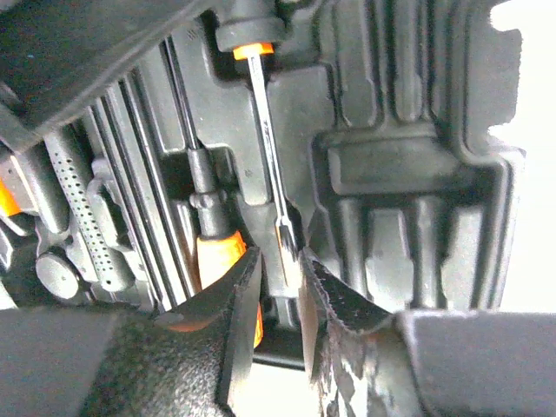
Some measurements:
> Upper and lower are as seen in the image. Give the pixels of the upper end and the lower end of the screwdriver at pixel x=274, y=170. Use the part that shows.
x=251, y=44 and x=296, y=288
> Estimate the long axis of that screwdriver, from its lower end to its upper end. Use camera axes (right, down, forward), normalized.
(-0.17, -0.91, -0.38)
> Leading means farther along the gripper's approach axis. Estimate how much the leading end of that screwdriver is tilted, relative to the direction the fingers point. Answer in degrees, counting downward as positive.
-63
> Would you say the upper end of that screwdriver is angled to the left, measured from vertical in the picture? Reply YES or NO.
YES
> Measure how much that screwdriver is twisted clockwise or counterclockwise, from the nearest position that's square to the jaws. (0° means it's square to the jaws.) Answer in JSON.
{"direction": "CCW", "degrees": 11}
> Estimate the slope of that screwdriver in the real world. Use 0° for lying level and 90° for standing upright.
2°
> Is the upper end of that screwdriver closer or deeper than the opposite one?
closer
